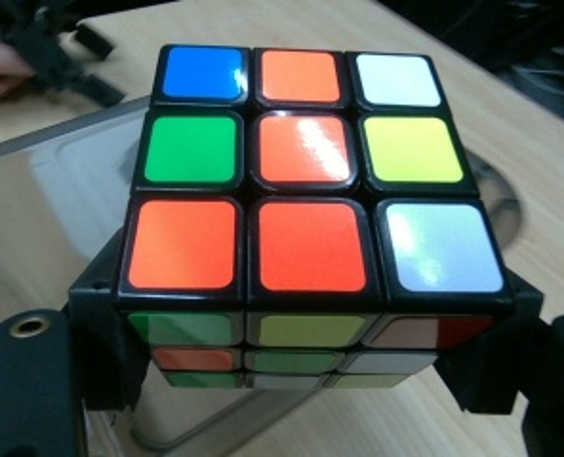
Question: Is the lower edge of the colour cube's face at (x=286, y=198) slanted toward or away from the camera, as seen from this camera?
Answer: toward the camera

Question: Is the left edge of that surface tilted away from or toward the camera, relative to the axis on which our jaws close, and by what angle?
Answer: 1° toward the camera

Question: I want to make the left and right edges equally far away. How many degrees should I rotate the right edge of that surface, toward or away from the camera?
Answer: turn it 8° toward the camera

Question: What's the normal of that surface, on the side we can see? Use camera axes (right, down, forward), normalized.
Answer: [0.10, -0.48, -0.87]

